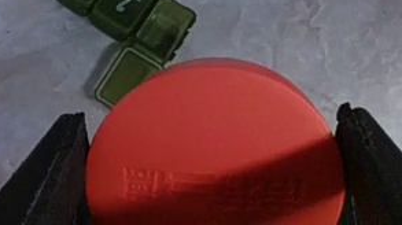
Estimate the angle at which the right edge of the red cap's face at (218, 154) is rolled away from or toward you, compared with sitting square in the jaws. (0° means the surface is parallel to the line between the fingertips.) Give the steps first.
Normal (right, down, forward): [-0.02, 0.24, -0.97]
Line between the fingertips: [1.00, -0.02, -0.02]
Result: 0 deg.

